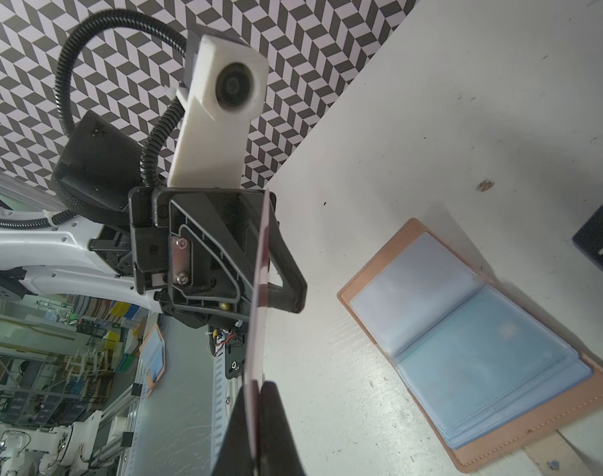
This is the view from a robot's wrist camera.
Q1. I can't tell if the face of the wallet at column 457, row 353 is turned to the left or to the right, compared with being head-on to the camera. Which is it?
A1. Left

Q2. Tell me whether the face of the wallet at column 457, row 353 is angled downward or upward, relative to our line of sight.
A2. Up

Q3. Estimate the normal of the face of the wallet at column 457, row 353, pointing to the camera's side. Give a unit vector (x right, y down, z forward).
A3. x=-0.63, y=-0.45, z=-0.63

